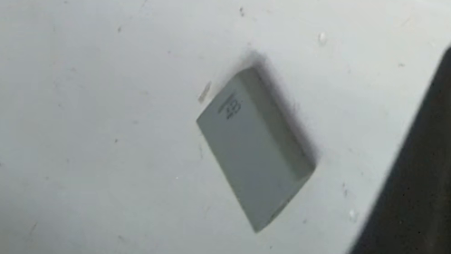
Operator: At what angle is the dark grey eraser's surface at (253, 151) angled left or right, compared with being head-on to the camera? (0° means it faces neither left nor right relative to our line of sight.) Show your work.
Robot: Normal (right, down, forward): [-0.66, 0.23, -0.71]
Result: Left by 41 degrees
